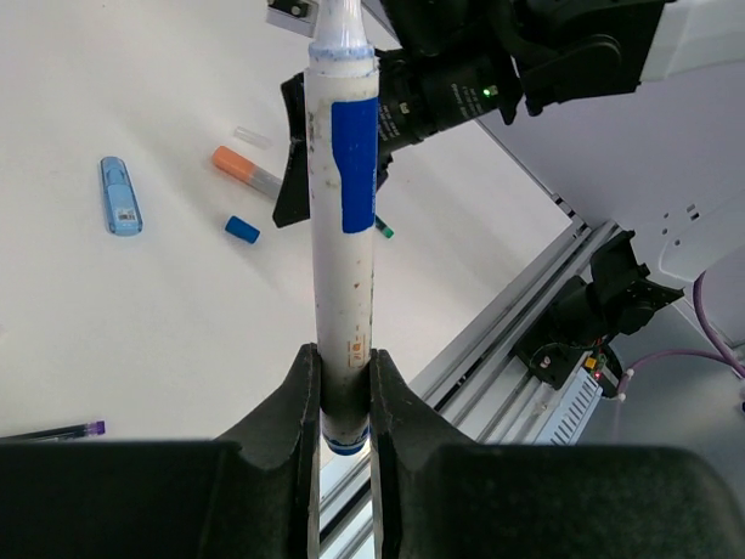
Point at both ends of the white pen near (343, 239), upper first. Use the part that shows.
(346, 0) and (341, 455)

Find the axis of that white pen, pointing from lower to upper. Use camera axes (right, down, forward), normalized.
[0.04, -0.85, -0.53]

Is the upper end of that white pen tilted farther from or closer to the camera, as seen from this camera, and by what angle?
34 degrees closer to the camera

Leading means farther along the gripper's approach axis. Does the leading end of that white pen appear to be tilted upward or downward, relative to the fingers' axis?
upward

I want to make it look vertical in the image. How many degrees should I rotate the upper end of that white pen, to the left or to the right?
turn it 1 degree to the left

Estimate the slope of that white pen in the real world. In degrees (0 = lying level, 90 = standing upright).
57 degrees

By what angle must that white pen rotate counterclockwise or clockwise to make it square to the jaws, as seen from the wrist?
turn it 1 degree counterclockwise

